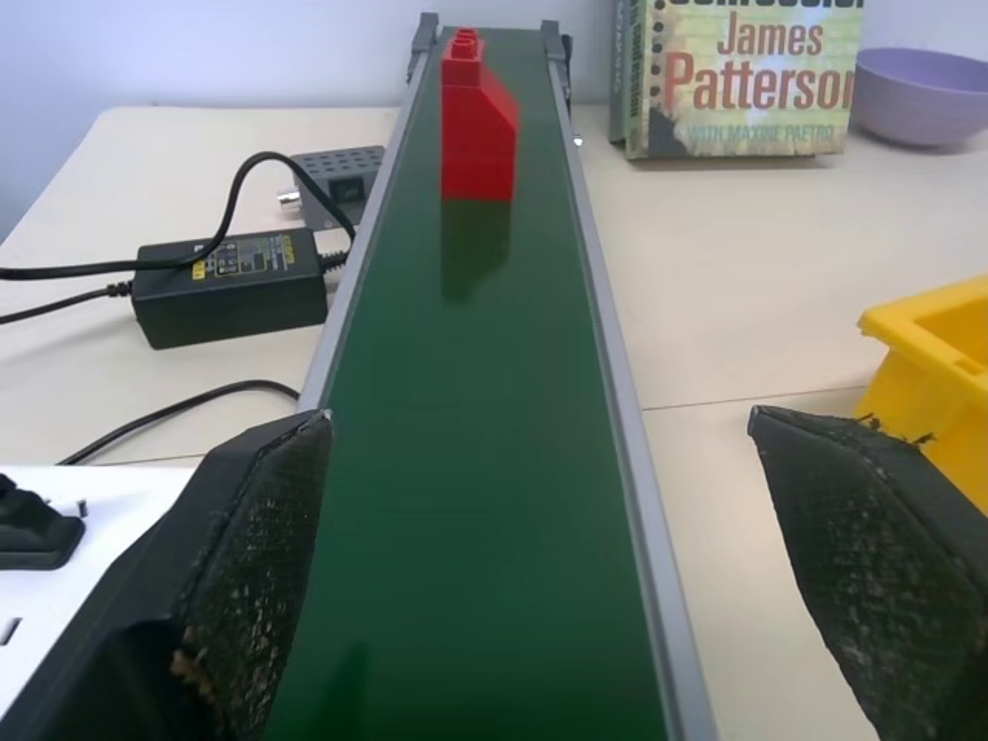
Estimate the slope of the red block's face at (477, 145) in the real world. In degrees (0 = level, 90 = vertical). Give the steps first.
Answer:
Normal (right, down, forward): (-0.06, 0.61, -0.79)
Up: (0.03, -0.75, -0.67)
Result: 86°
